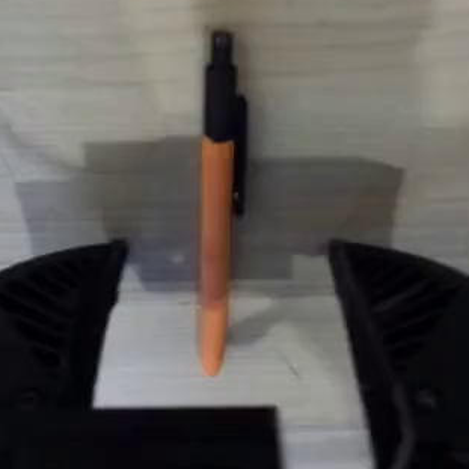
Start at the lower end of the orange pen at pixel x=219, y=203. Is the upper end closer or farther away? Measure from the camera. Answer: Closer.
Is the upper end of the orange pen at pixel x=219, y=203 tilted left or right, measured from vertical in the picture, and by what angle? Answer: Right by 3°.
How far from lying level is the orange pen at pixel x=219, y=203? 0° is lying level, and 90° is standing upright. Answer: 3°.
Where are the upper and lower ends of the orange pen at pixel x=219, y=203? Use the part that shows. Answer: x=229, y=32 and x=209, y=374
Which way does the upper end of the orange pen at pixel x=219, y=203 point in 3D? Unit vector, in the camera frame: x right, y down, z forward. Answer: x=0.06, y=-0.84, z=-0.55
